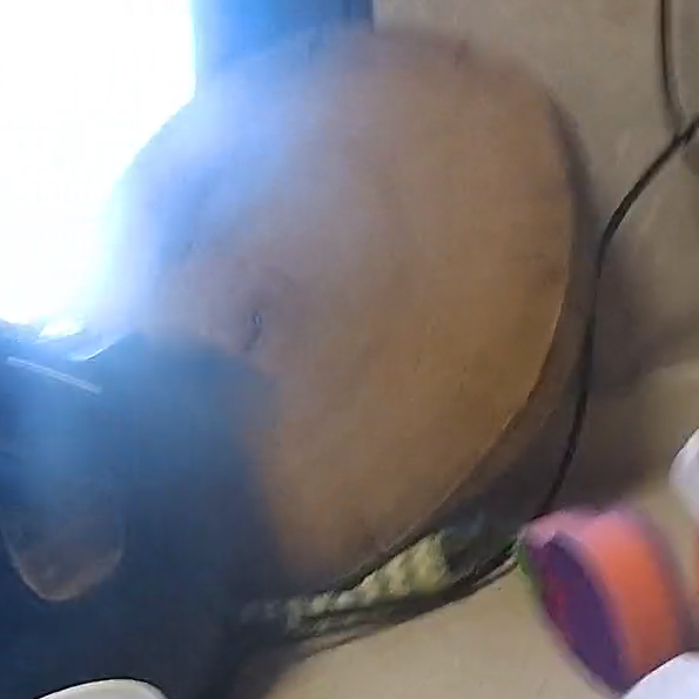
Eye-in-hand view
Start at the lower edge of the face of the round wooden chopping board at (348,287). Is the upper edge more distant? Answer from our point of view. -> Yes
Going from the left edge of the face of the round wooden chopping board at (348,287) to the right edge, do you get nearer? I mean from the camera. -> Yes
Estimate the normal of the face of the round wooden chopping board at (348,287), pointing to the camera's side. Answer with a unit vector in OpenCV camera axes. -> [-0.50, -0.11, -0.86]
